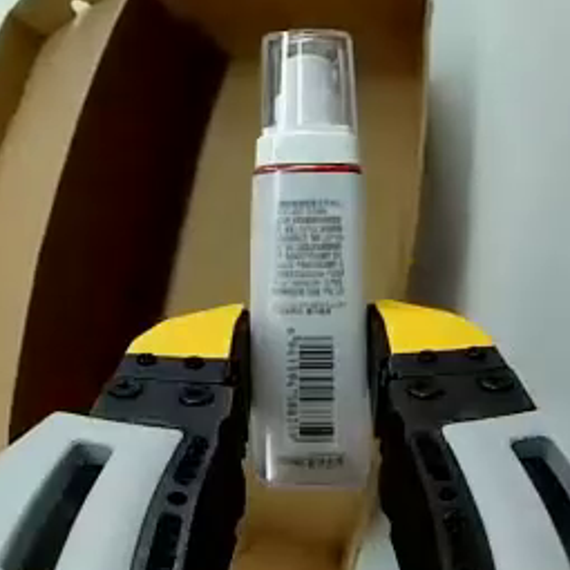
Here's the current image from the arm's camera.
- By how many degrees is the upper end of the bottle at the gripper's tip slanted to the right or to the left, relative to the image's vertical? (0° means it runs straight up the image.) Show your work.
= Ends: upper <303, 30>; lower <313, 487>
Result: 1° left
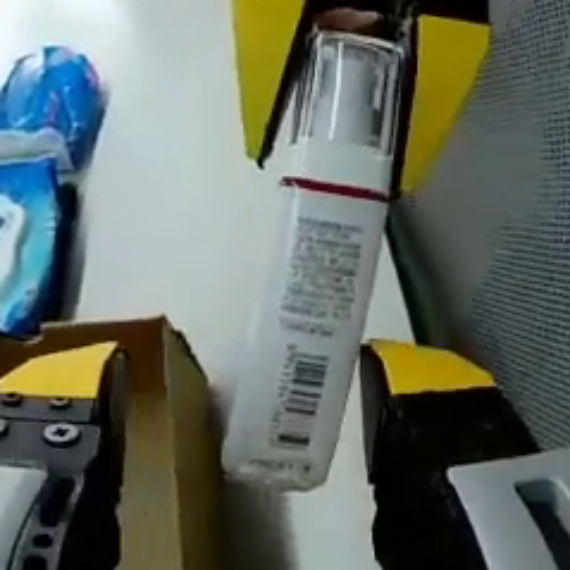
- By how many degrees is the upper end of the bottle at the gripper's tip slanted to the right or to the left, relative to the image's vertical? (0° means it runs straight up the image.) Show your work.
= Ends: upper <363, 36>; lower <271, 486>
Result: 12° right
